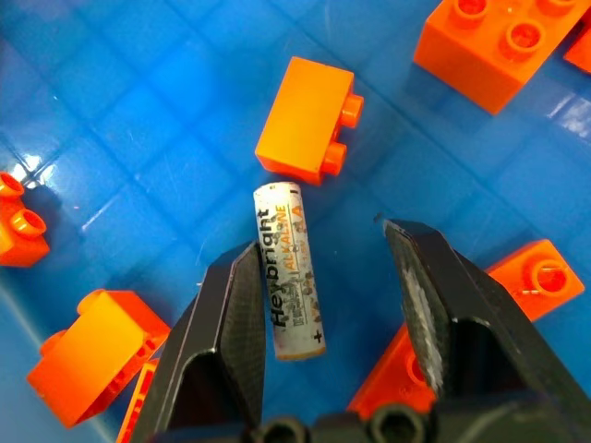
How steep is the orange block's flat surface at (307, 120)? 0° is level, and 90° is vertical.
5°
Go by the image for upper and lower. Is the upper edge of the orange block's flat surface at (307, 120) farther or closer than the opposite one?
farther
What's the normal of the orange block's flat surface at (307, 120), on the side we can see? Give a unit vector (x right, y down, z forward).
(-0.13, -0.20, -0.97)
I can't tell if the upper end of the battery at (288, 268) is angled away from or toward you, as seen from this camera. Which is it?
away from me
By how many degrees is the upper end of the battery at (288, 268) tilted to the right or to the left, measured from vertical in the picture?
to the left by 10°
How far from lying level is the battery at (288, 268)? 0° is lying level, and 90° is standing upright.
5°
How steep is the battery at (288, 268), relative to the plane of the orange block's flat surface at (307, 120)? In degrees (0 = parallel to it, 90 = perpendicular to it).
3°
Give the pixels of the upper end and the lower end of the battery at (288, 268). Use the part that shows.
(274, 183) and (304, 358)
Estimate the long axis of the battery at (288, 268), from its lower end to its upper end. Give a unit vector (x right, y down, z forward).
(-0.17, -0.95, 0.27)
